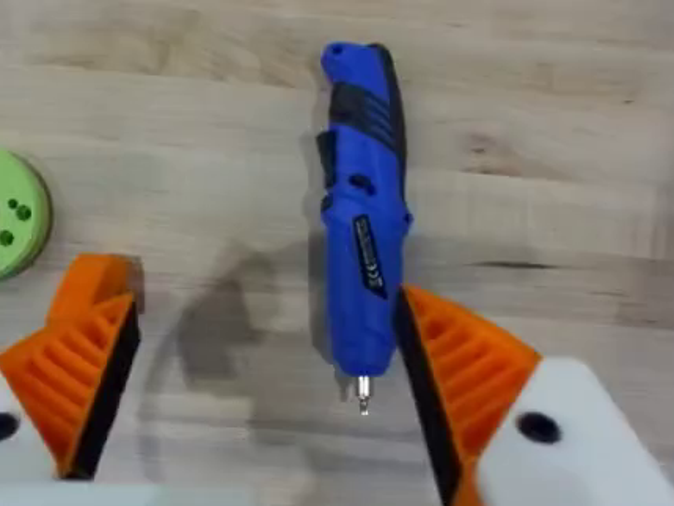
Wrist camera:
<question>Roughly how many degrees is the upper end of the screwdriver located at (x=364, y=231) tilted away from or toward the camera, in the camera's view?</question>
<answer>Away by 10 deg.</answer>
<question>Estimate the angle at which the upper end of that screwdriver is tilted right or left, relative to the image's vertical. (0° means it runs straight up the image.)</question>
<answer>Right by 1 deg.</answer>
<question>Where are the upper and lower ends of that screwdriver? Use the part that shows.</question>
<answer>(x=368, y=40) and (x=359, y=413)</answer>
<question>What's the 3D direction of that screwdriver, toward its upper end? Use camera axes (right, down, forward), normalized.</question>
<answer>[0.03, -0.99, 0.12]</answer>
